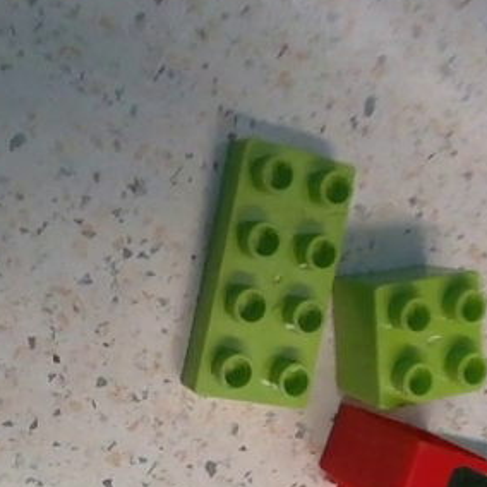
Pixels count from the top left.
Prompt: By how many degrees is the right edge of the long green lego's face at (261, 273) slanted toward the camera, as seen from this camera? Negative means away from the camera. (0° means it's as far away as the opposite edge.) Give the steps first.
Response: Normal (right, down, forward): [0.43, 0.06, -0.90]
Result: -27

